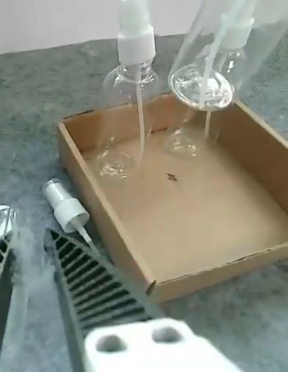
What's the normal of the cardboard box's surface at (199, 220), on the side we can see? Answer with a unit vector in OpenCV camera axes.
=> x=0.19, y=-0.63, z=-0.75
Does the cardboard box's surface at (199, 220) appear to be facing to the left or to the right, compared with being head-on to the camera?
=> right
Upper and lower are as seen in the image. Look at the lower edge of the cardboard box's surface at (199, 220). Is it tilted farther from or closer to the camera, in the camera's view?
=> closer
